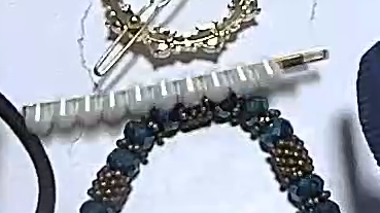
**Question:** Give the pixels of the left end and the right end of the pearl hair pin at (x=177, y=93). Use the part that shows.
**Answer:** (x=23, y=121) and (x=329, y=58)

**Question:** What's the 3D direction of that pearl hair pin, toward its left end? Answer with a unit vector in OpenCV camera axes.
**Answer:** (-0.98, 0.21, -0.06)

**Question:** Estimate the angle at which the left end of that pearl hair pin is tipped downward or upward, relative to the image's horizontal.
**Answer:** 12° down

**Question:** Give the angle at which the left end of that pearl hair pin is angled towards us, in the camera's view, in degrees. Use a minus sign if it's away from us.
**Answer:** 3

